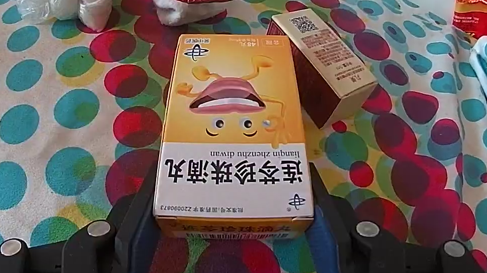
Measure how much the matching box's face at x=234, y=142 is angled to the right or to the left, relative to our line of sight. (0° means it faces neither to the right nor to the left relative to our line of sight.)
1° to the right
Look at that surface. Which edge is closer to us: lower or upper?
the lower edge
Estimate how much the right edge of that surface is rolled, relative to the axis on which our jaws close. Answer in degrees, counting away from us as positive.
1
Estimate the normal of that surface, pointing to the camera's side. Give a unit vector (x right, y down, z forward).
(0.05, -0.51, -0.86)
